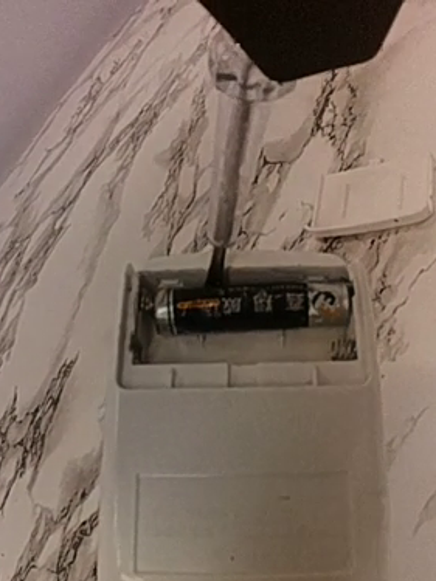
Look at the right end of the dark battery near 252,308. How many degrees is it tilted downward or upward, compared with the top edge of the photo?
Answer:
4° up.
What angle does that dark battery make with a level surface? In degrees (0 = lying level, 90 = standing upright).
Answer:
32°.
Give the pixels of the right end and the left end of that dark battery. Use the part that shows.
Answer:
350,303 and 154,316
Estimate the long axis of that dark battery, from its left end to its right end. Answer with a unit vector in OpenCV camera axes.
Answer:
x=1.00, y=-0.07, z=-0.04
